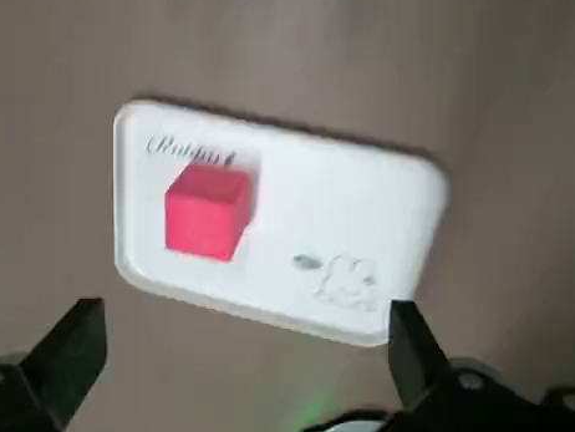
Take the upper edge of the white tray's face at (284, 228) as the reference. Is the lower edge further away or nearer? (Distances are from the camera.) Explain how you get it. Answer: Normal (right, down, forward): (-0.17, 0.52, -0.84)
Result: further away
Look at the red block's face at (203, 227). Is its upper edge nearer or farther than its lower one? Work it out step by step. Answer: Normal (right, down, forward): (-0.14, 0.42, -0.90)
Result: nearer
